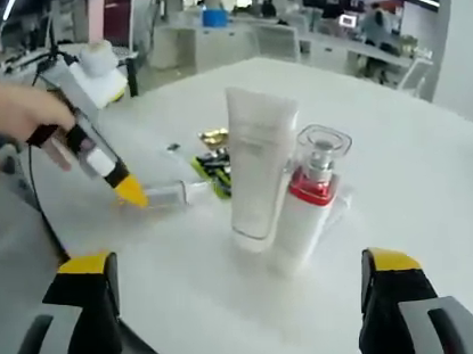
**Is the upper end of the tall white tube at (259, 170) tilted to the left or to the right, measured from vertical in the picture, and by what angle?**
to the right by 5°

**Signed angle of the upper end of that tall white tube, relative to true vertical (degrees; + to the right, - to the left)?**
-1

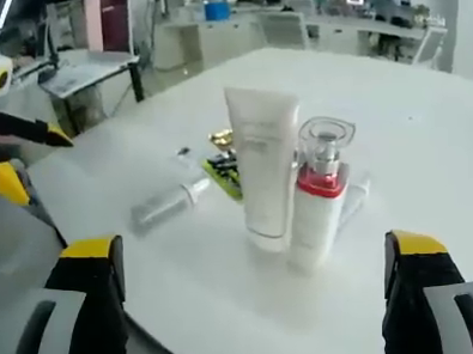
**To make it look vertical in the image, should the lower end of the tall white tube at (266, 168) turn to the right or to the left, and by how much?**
turn it to the left by 2°

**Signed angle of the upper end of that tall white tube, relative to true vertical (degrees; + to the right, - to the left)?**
0

